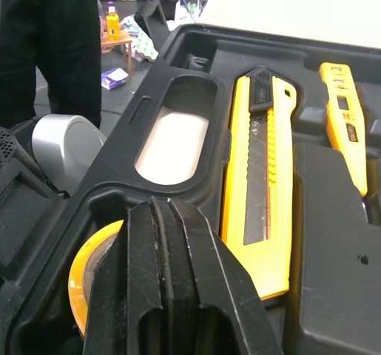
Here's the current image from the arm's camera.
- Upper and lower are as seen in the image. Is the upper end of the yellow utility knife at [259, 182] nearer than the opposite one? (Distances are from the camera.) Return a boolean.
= false
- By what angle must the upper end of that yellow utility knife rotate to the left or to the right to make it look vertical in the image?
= turn it 1 deg left
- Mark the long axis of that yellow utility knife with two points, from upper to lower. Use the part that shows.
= [260, 68] and [256, 298]
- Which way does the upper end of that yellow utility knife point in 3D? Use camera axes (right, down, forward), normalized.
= (0.16, -0.71, 0.68)
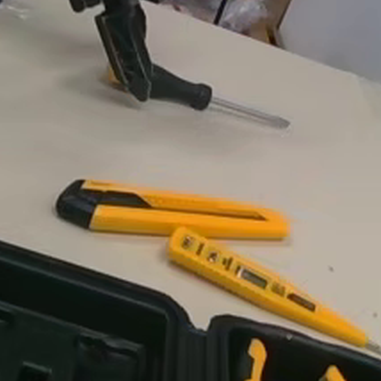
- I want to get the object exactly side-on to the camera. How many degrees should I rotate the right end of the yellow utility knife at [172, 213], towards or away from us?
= turn it 30 deg towards us
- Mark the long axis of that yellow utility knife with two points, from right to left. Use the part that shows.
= [288, 224] and [56, 201]
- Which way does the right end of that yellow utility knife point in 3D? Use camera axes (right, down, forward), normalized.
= (0.86, 0.10, 0.50)
